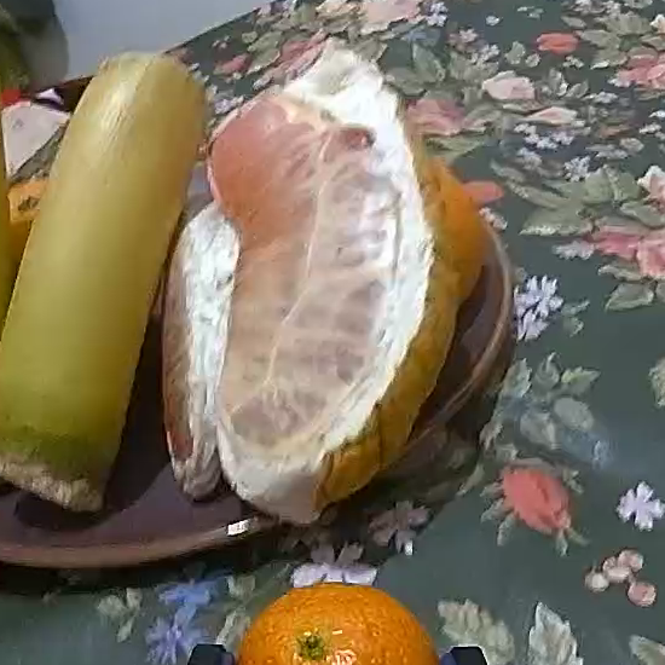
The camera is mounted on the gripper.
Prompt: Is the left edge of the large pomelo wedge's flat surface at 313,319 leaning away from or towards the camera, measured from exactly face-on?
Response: Away from the camera.

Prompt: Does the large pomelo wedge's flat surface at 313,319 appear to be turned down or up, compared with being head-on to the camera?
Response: Up.

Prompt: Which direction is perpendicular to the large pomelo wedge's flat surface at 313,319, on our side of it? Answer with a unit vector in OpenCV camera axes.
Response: [-0.51, -0.39, -0.77]

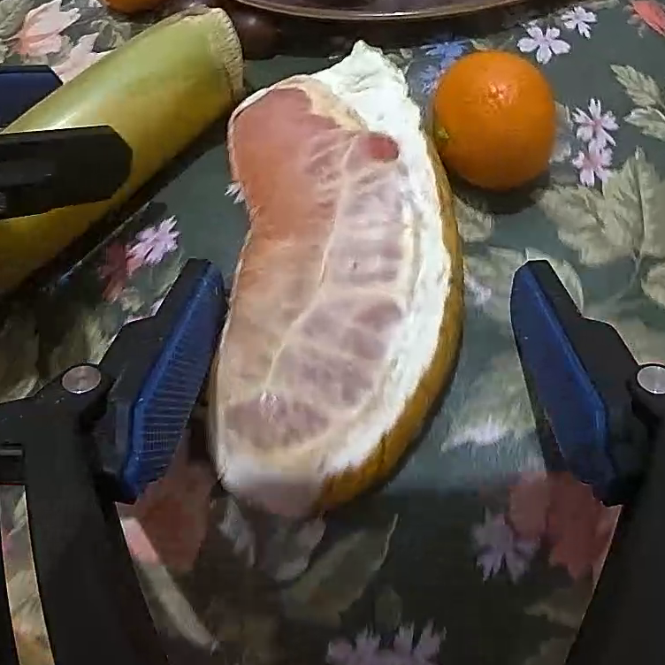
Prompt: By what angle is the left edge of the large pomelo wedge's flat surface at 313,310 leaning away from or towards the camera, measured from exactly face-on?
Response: Away from the camera by 22°.

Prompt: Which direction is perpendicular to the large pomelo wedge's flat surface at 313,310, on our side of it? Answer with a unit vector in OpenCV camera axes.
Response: [-0.32, -0.31, -0.90]

